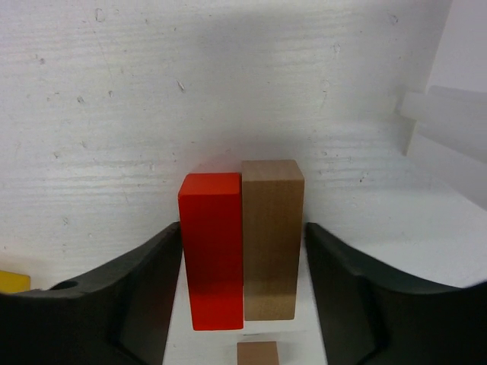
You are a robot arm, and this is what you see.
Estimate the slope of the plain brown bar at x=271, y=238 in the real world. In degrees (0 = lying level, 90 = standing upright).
1°
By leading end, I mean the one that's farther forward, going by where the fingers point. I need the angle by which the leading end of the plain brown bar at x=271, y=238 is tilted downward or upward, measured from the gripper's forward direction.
up by 62°
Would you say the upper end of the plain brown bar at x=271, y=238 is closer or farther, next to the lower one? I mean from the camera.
closer
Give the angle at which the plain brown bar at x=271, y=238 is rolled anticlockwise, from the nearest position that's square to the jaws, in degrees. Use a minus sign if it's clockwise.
0
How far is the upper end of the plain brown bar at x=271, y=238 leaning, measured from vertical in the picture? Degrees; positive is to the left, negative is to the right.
-2
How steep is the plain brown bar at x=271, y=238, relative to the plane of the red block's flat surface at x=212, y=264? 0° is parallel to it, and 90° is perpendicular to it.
0°
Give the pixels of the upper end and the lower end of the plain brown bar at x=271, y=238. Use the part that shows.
x=274, y=160 and x=268, y=321
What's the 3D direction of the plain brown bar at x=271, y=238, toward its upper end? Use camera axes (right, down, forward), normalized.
(-0.01, -0.93, -0.37)
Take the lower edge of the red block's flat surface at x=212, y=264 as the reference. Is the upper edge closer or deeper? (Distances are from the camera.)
closer
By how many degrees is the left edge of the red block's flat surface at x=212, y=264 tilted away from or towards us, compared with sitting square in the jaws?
towards by 2°
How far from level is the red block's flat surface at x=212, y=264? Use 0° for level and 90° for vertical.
1°
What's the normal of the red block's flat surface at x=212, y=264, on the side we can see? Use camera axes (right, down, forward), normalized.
(0.02, 0.36, -0.93)
